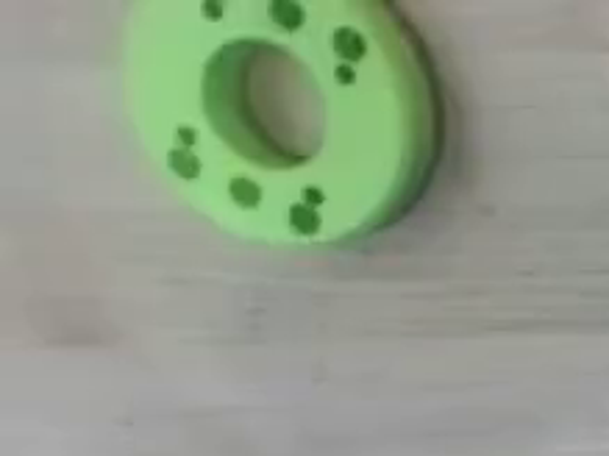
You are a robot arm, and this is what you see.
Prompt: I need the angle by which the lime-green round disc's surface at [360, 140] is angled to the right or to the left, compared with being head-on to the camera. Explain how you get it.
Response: Normal (right, down, forward): [-0.50, 0.19, -0.84]
Result: 28 degrees to the left

